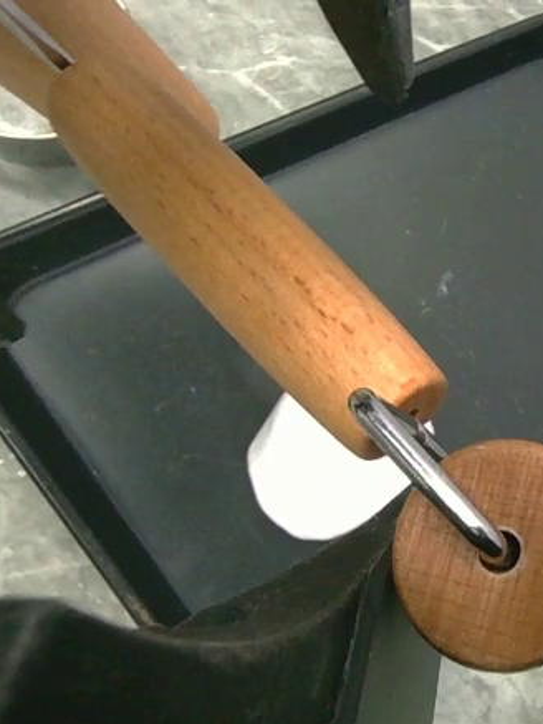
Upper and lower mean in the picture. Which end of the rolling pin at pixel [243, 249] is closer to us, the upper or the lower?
The lower end

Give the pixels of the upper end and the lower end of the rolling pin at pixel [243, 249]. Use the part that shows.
[10, 9] and [419, 430]

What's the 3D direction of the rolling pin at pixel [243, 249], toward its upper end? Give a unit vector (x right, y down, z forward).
(-0.60, -0.67, 0.44)

